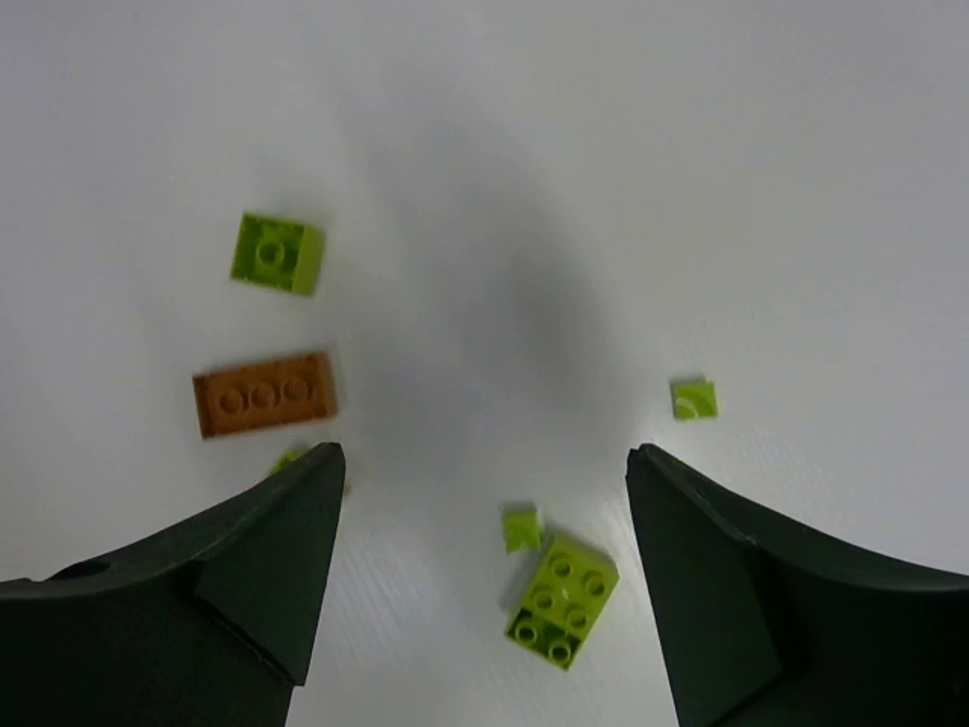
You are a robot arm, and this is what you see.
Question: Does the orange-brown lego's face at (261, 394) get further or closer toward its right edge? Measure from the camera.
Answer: Closer.

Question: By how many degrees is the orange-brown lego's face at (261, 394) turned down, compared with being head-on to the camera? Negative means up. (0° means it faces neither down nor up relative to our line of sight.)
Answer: -4

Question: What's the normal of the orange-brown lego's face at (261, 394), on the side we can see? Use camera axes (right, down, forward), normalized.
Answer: x=-0.11, y=-0.12, z=-0.99

